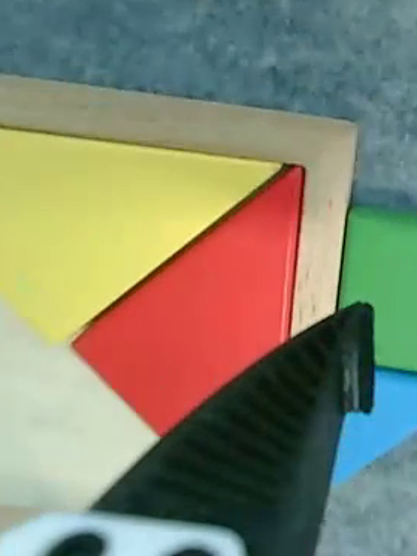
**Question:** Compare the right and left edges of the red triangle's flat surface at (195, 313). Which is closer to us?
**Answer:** right

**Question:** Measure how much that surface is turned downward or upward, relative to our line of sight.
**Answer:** 25° down

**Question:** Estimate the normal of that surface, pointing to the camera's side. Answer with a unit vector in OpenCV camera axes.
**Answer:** x=-0.29, y=0.36, z=-0.89

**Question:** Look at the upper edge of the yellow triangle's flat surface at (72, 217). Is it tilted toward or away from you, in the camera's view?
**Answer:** toward

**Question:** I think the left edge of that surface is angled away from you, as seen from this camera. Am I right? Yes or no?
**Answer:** yes

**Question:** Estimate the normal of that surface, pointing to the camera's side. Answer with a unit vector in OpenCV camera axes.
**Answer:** x=-0.30, y=0.35, z=-0.89

